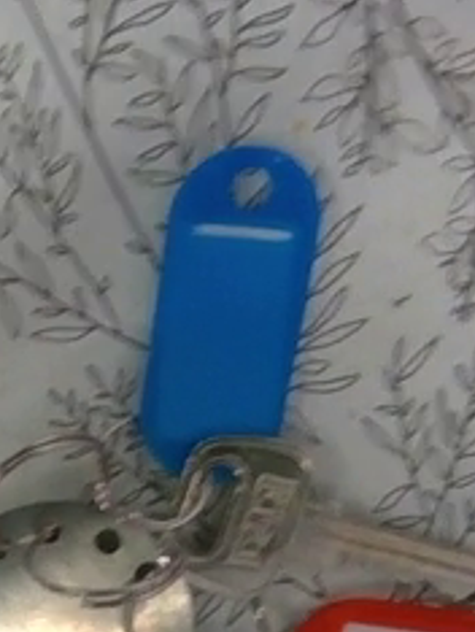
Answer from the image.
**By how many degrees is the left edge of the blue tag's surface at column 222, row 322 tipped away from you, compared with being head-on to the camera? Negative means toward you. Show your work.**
Normal (right, down, forward): [0.21, 0.08, -0.97]
Result: -11

